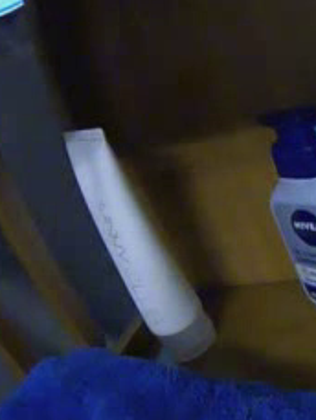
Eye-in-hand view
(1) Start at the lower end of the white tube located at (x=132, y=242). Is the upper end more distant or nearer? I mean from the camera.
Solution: Nearer
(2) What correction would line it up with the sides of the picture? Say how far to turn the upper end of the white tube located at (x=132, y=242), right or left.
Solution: Turn it 28° right
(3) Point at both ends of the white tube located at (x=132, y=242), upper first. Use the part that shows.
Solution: (x=78, y=127) and (x=199, y=354)
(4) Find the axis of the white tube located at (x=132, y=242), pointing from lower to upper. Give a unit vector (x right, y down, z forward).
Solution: [-0.42, -0.86, -0.29]
